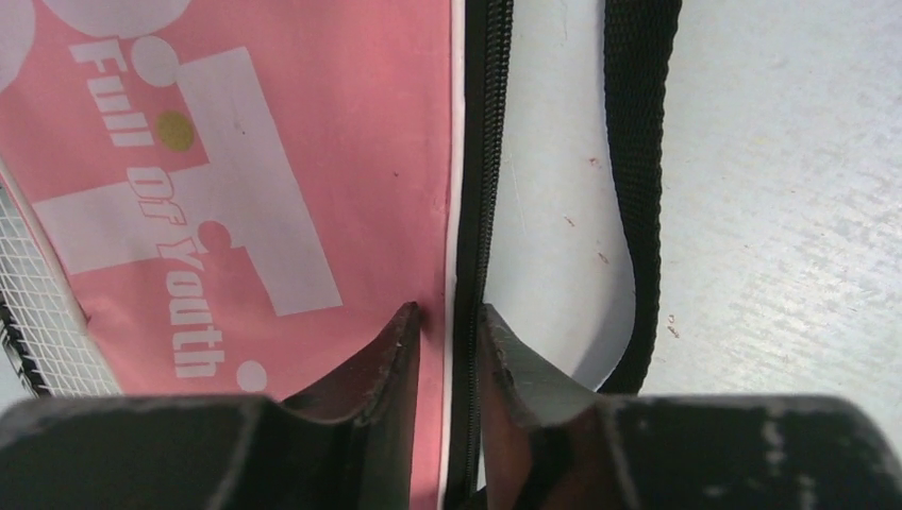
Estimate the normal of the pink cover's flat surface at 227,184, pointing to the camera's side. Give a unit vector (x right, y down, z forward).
[-0.17, 0.42, -0.89]

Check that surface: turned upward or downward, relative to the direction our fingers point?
up

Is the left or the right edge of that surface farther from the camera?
left

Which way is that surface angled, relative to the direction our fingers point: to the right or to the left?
left

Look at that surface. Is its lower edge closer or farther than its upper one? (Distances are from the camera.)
farther

